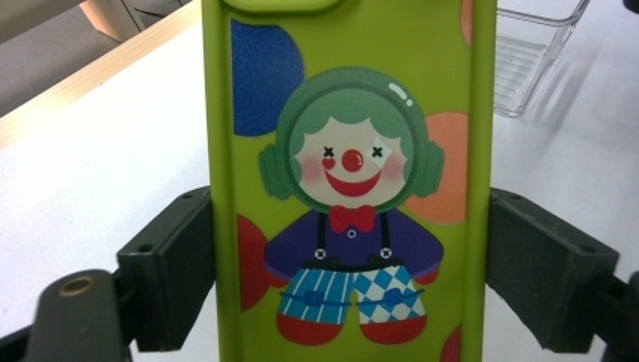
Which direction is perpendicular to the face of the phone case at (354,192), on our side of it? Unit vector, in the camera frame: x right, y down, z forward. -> [0.01, 0.11, -0.99]
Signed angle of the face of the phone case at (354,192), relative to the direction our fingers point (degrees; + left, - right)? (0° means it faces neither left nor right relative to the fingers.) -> -1
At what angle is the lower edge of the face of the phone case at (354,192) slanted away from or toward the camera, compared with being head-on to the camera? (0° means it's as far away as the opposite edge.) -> 8 degrees away from the camera
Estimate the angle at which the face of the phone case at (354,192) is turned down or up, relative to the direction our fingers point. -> 11 degrees up
